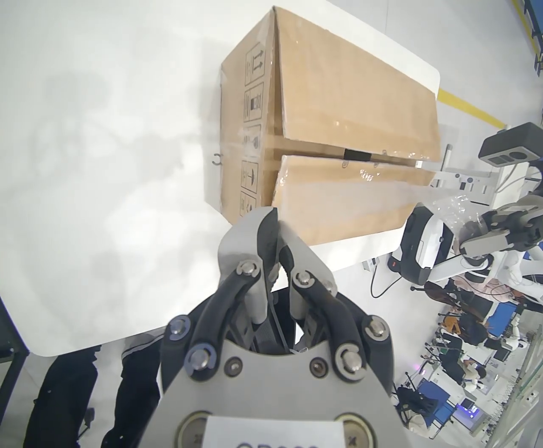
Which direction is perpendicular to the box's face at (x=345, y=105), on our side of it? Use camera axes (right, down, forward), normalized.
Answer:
x=0.48, y=0.00, z=-0.88
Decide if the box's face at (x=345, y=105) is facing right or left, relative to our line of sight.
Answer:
Right.
